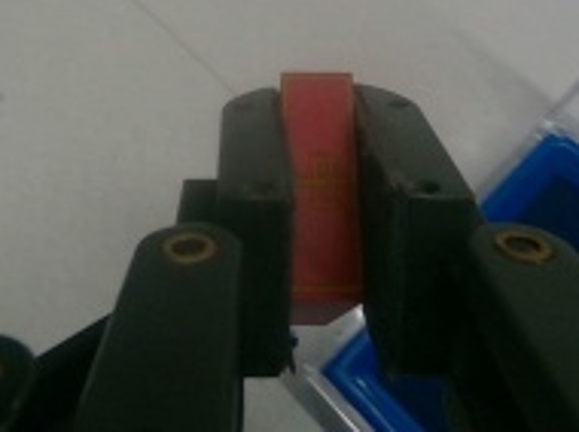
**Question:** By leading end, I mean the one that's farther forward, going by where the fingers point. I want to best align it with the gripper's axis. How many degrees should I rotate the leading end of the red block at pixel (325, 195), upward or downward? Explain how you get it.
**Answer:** Ends: upper (316, 72); lower (334, 323)
Axis, lower to upper (right, down, forward): (-0.04, -0.94, 0.32)
Fingers: (-0.05, -0.46, 0.89)
Result: turn it 44 deg down

